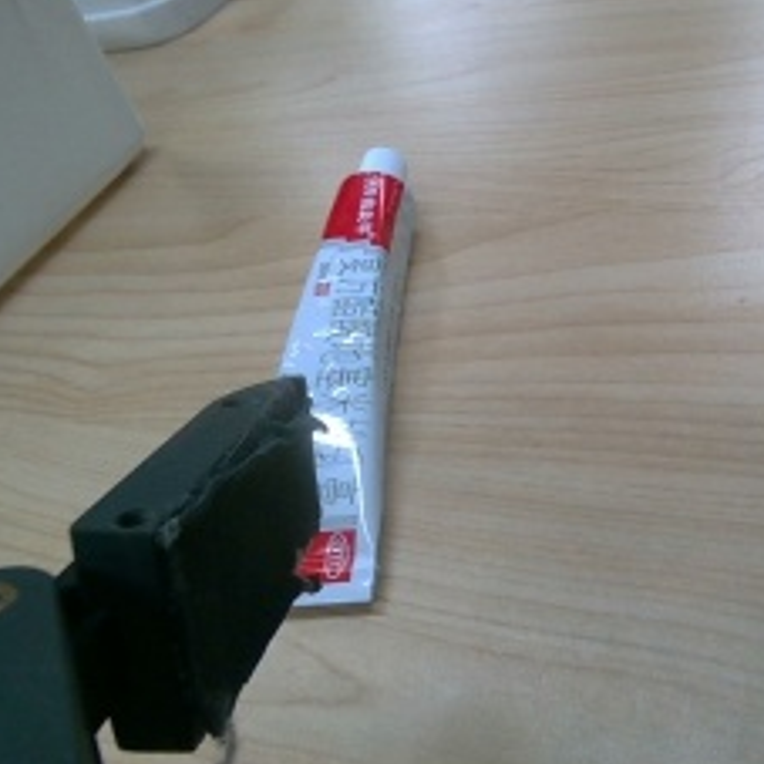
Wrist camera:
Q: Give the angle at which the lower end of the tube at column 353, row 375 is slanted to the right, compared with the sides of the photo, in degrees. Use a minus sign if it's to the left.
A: -4
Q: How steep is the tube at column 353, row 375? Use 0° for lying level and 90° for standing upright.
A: 6 degrees
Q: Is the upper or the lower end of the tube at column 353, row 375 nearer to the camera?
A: the lower end
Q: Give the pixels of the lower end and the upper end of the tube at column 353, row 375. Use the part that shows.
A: column 337, row 607 and column 370, row 146
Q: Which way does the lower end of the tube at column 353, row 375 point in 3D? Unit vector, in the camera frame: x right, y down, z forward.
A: x=-0.03, y=0.79, z=-0.61
